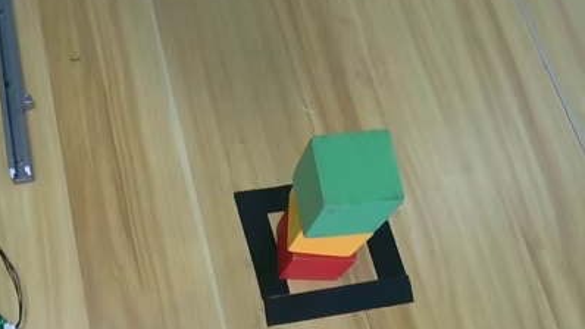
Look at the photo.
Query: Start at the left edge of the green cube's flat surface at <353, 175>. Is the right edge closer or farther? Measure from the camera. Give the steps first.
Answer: Normal (right, down, forward): x=0.18, y=-0.45, z=-0.87
Result: Farther.
